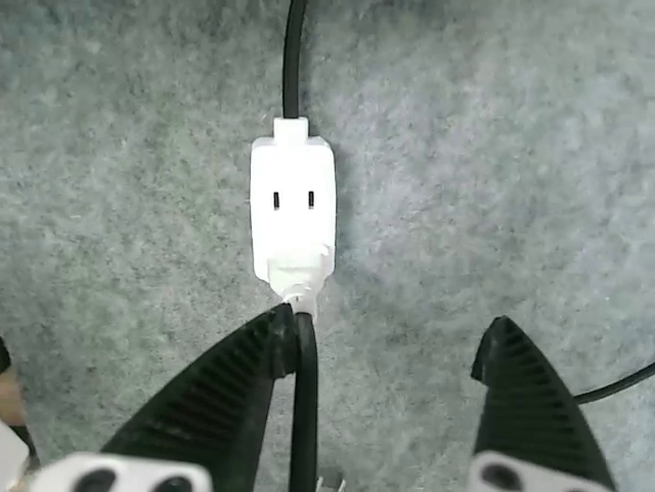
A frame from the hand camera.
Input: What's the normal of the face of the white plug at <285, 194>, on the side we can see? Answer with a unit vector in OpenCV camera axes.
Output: x=0.03, y=0.11, z=-0.99
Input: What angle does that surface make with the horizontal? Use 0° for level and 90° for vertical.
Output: 18°
